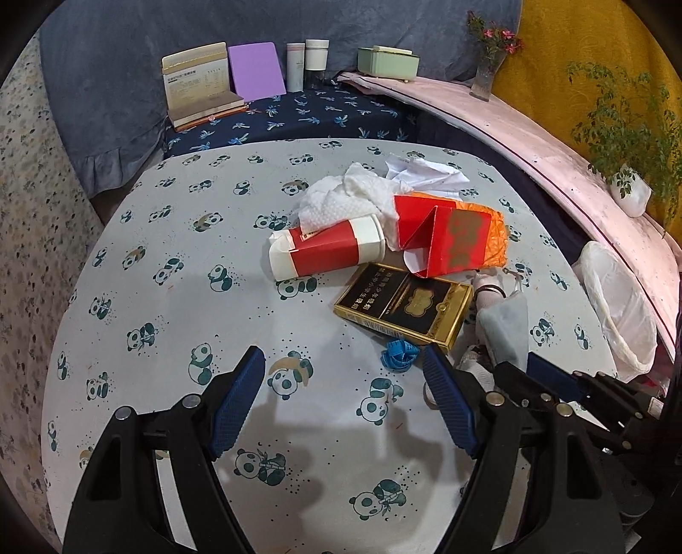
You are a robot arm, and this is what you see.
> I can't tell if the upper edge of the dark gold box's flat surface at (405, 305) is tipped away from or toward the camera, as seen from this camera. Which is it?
Away from the camera.
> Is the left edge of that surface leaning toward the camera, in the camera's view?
No.
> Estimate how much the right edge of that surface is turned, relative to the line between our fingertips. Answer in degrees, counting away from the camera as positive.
-18
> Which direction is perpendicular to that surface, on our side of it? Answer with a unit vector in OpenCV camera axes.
x=-0.30, y=-0.69, z=-0.66
